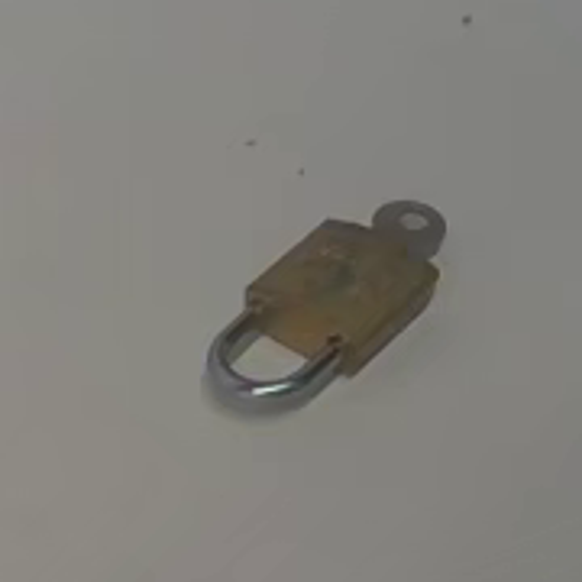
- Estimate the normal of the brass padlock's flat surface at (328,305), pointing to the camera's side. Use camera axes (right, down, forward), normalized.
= [0.00, -0.69, -0.73]
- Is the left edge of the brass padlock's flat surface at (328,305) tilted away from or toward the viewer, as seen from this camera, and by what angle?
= Toward the viewer by 2 degrees
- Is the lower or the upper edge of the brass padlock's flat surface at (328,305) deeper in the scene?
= The upper edge
